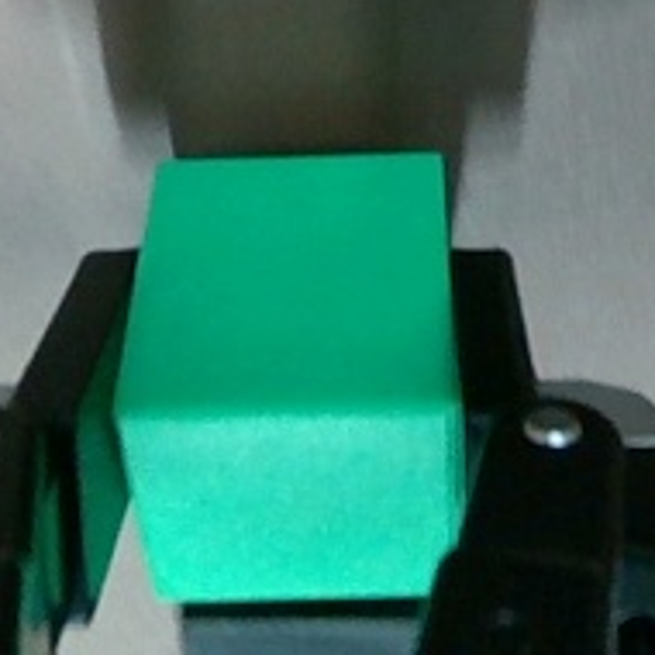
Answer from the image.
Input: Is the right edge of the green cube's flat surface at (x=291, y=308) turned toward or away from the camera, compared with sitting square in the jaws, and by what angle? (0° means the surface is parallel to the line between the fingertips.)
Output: 1 degree away from the camera
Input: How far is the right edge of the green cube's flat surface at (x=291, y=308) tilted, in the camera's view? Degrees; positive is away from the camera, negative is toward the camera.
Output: -3
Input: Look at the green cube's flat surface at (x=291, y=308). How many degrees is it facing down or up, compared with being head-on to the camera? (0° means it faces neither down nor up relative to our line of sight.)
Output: 42 degrees up
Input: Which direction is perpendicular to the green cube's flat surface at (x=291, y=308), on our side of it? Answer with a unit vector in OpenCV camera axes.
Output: x=-0.02, y=-0.66, z=-0.75
